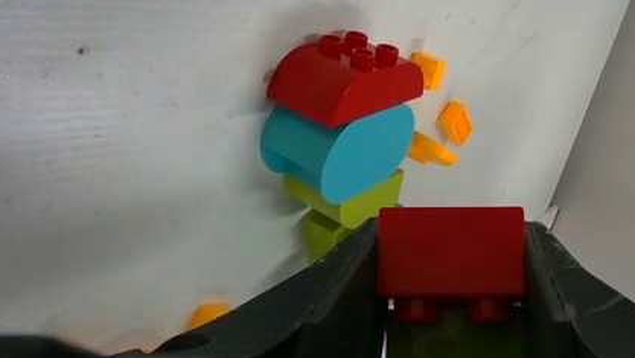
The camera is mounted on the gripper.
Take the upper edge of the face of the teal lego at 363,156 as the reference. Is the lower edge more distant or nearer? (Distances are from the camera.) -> more distant
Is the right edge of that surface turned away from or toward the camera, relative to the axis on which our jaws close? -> away from the camera
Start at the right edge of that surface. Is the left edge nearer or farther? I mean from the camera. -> nearer
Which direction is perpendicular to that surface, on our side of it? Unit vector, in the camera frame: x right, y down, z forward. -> [0.74, 0.42, -0.53]
